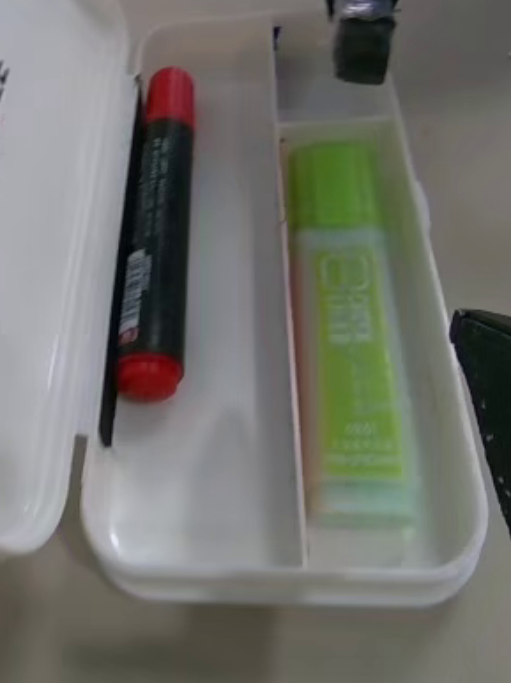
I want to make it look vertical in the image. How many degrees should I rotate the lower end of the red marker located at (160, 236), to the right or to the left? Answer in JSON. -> {"turn": "right", "degrees": 5}
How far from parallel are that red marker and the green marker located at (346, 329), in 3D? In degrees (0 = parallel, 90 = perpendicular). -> 1 deg
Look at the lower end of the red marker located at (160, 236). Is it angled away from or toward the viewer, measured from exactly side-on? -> toward
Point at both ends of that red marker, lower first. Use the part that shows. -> (146, 401) and (174, 68)
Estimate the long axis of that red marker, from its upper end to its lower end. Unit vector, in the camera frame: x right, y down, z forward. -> x=0.01, y=0.86, z=-0.51
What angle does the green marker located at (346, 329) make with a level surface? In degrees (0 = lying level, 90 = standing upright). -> 0 deg
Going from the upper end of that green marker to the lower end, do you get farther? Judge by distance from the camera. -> no
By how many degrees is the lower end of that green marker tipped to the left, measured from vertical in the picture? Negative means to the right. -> -5
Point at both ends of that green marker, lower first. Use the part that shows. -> (362, 526) and (330, 141)
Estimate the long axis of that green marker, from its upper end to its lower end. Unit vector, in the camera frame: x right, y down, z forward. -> x=0.00, y=0.87, z=-0.50
